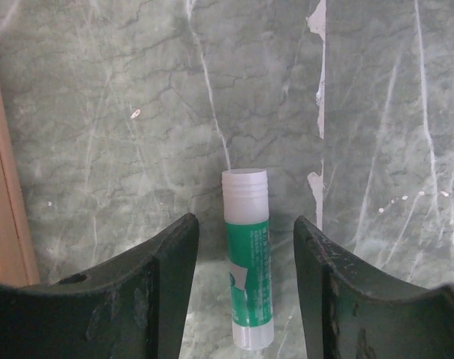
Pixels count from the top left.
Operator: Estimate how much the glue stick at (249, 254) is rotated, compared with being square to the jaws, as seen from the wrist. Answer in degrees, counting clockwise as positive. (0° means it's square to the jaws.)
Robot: -5
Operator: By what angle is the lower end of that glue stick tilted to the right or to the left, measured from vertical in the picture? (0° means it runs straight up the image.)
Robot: 3 deg right
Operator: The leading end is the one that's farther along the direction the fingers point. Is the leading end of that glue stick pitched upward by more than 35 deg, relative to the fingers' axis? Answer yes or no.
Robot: yes
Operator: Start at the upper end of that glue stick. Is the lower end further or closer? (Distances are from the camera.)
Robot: further
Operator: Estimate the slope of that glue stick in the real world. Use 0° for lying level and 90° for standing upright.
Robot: 2 deg
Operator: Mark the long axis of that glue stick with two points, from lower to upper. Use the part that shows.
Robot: (255, 349) and (244, 168)
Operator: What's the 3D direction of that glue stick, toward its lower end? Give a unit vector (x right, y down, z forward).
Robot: x=0.07, y=0.99, z=0.12
